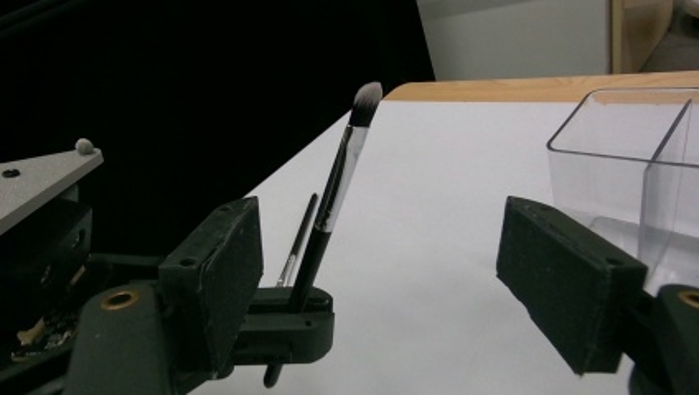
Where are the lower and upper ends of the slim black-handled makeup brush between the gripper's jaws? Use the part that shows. (293,312) and (374,81)
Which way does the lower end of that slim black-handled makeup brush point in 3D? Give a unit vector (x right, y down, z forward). (-0.31, 0.81, 0.49)
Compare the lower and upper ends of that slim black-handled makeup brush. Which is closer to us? The upper end
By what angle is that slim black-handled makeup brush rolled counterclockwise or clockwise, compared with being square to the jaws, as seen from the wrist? 18° clockwise
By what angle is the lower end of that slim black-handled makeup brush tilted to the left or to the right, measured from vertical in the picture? 19° to the left
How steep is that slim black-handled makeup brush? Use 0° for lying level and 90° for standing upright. 49°
